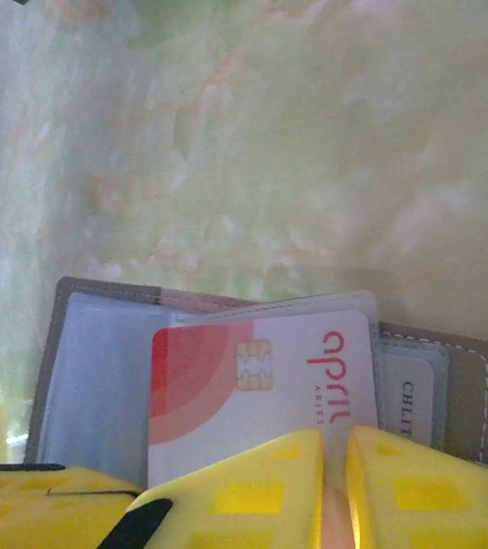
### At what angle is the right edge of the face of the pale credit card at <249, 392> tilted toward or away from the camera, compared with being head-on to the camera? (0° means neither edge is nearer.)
24° toward

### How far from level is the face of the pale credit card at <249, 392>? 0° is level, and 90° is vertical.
27°

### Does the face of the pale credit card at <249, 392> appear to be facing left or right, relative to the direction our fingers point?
left

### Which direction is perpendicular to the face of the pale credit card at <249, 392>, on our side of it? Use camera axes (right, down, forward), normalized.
[-0.42, -0.14, -0.90]

